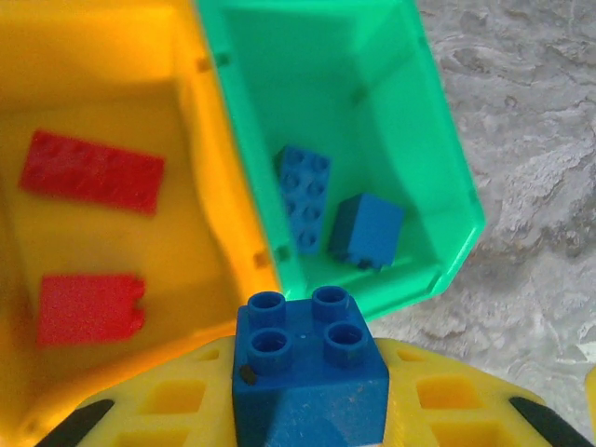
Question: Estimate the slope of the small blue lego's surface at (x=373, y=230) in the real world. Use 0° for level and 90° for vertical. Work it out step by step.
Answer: Normal (right, down, forward): (0.32, -0.13, -0.94)
Up: (0.33, -0.12, -0.94)
Result: 0°

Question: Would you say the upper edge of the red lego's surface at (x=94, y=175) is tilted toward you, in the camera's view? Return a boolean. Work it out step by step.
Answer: Normal (right, down, forward): (0.35, -0.11, -0.93)
Result: false

